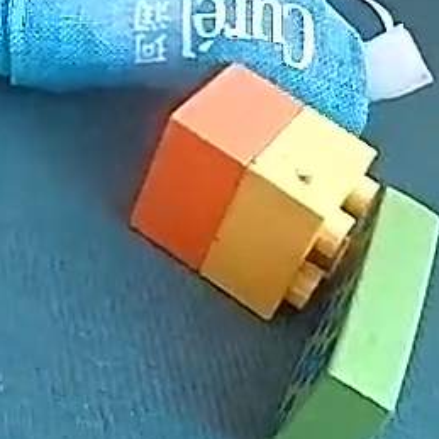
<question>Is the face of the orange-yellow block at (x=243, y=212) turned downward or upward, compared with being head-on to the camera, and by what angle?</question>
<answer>30° down.</answer>
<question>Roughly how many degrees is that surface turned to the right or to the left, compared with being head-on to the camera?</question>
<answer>29° left.</answer>
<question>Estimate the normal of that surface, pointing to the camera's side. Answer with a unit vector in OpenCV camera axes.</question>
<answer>[-0.45, 0.45, -0.77]</answer>
